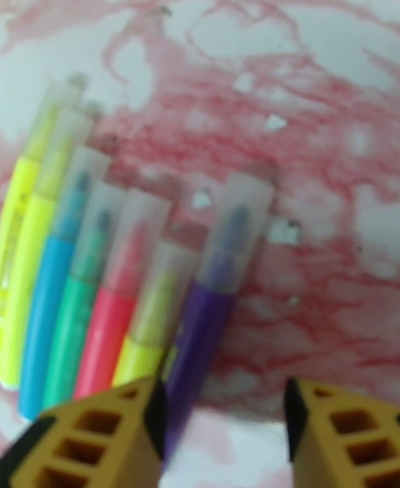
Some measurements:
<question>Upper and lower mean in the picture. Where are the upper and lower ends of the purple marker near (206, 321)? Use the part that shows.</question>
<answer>(252, 176) and (160, 461)</answer>
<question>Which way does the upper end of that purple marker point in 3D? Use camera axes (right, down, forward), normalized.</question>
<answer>x=0.31, y=-0.95, z=-0.01</answer>
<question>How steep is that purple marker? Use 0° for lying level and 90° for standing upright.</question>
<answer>5°</answer>
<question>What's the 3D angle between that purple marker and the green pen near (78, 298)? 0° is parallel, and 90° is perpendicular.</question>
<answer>3°</answer>
